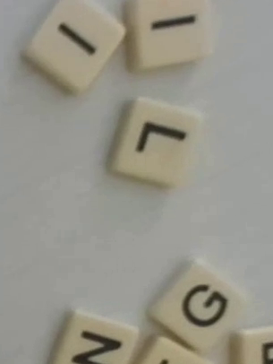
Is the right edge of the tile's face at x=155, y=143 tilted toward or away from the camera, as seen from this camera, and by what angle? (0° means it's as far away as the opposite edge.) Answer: 29 deg away
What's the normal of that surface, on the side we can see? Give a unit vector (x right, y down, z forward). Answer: x=0.46, y=-0.01, z=-0.89
